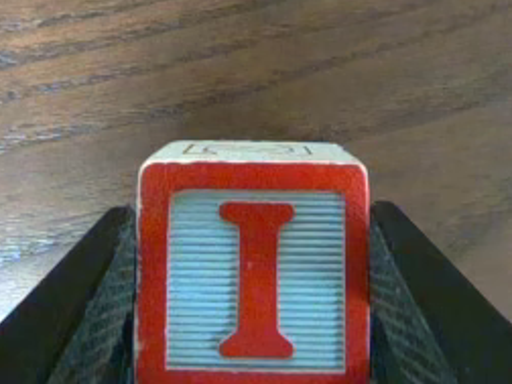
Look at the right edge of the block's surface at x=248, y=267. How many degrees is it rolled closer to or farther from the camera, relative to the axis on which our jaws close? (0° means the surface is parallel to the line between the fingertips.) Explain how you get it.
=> Normal (right, down, forward): [0.02, 0.18, -0.98]
Line between the fingertips: [1.00, 0.00, 0.02]
Result: 0°
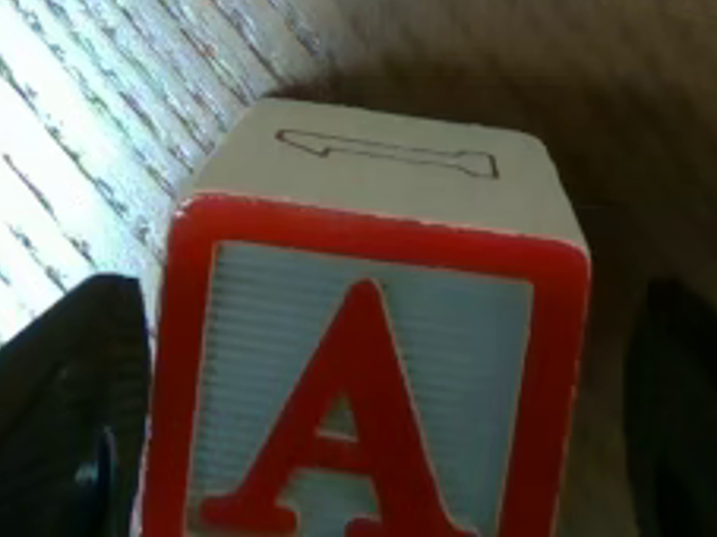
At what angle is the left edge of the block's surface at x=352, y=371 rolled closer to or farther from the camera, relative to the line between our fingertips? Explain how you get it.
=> Normal (right, down, forward): [-0.02, 0.36, -0.93]
Line between the fingertips: [1.00, 0.01, -0.01]
Result: 0°
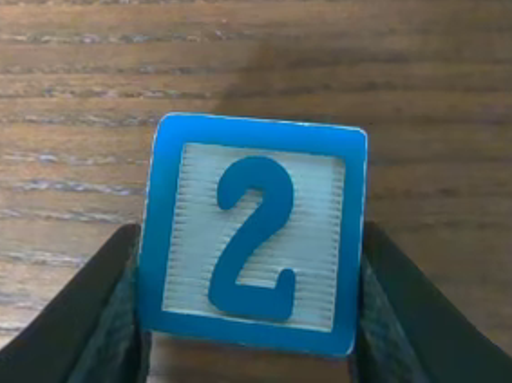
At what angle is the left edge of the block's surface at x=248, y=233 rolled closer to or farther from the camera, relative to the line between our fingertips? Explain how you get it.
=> Normal (right, down, forward): [-0.05, 0.04, -1.00]
Line between the fingertips: [1.00, 0.00, 0.02]
Result: 4° farther
